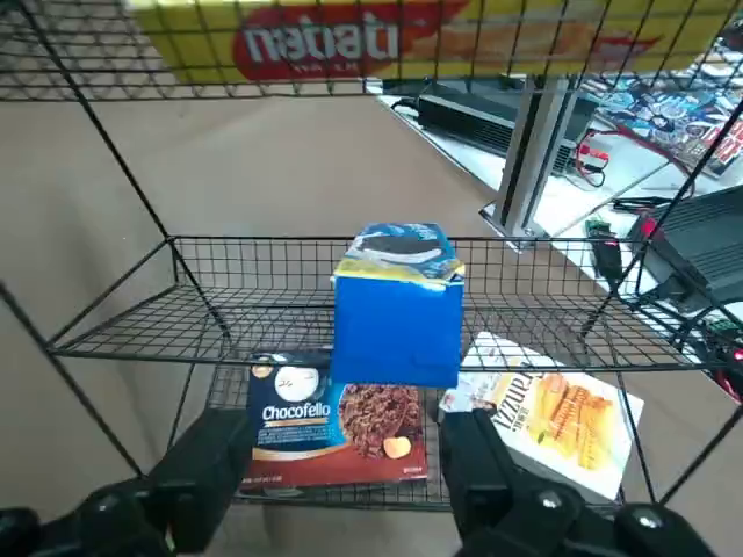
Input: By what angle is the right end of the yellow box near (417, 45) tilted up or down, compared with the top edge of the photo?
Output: 1 degree up.
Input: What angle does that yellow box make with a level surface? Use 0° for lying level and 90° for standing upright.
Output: 1 degree.
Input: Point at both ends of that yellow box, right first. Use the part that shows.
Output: (724, 42) and (139, 48)
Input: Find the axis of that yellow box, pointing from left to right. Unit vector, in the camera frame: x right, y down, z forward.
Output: (1.00, 0.01, -0.05)
